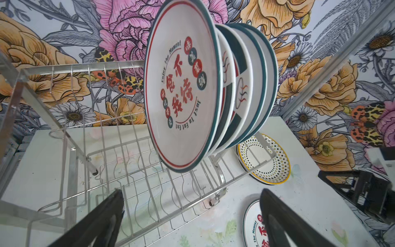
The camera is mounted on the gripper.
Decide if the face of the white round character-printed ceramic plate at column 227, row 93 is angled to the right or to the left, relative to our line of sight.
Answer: To the left
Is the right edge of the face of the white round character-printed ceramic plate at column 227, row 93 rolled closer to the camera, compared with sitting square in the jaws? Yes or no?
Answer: Yes
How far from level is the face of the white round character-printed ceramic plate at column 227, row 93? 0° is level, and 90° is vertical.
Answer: 70 degrees
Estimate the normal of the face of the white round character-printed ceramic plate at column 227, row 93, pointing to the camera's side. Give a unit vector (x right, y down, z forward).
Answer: [-0.69, 0.07, -0.72]
